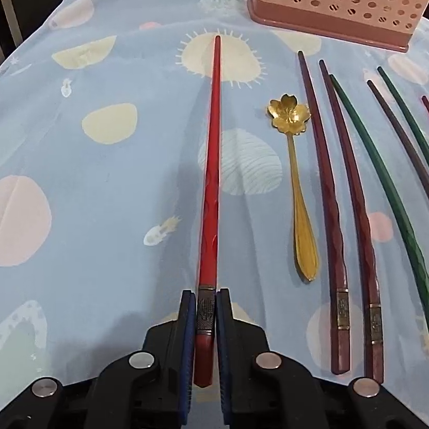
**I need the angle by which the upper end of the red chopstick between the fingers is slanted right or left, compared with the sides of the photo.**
2° right

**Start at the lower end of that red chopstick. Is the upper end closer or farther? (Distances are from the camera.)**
farther

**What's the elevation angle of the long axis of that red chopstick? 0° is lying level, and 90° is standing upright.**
5°

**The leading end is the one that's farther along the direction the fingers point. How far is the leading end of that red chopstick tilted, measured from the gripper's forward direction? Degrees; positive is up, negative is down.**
41

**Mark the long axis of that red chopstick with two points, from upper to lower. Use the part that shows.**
column 217, row 35 and column 202, row 387

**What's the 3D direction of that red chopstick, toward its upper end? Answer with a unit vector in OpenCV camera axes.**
[0.03, -0.83, 0.56]

